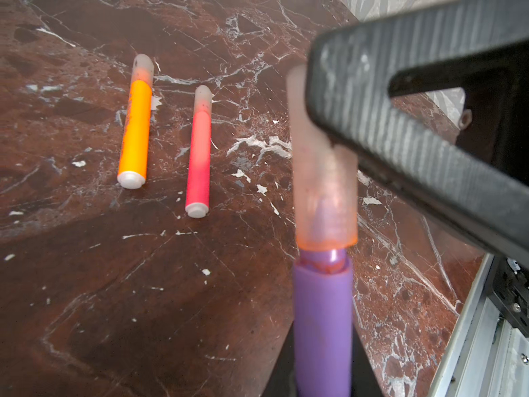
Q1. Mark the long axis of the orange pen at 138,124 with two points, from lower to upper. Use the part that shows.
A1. 131,189 and 145,55

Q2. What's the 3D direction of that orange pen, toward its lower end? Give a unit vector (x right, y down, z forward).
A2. (0.16, 0.85, -0.50)

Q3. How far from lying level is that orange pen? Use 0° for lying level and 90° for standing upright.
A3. 0 deg

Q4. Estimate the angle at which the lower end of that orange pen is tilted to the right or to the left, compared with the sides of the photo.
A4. 6 deg left

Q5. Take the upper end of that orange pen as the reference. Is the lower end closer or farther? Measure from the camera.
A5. Closer

